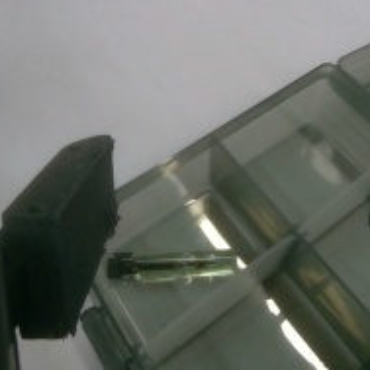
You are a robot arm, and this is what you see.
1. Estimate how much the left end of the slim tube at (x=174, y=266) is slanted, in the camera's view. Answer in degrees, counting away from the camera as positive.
1
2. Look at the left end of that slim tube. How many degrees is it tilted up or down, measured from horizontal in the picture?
down by 3 degrees
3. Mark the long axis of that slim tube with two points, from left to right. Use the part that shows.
(x=106, y=269) and (x=241, y=263)
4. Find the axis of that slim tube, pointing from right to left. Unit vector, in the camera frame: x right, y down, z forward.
[-1.00, 0.03, -0.01]
